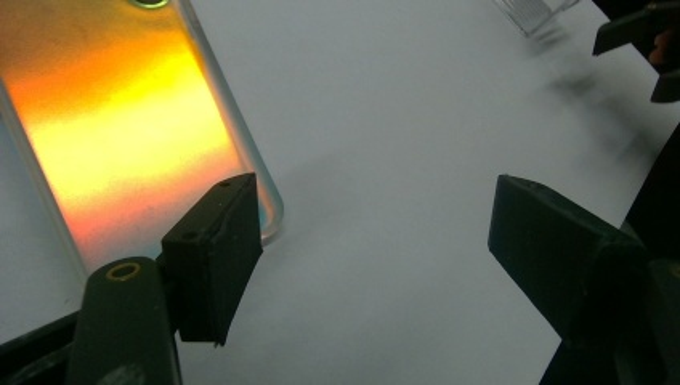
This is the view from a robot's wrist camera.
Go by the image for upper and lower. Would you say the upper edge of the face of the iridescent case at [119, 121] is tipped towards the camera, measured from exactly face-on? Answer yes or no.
No

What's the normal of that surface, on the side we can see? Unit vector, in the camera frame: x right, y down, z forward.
[0.42, -0.37, -0.83]

